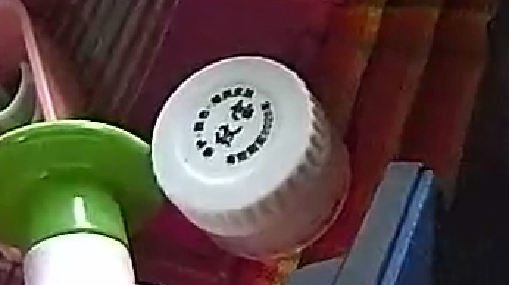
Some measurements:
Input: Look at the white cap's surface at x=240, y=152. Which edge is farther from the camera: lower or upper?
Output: upper
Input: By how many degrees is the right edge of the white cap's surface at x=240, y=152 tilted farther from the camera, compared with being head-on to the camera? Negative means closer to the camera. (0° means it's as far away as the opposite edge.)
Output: -26
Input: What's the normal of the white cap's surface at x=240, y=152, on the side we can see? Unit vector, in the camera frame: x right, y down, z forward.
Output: [-0.38, -0.47, -0.80]
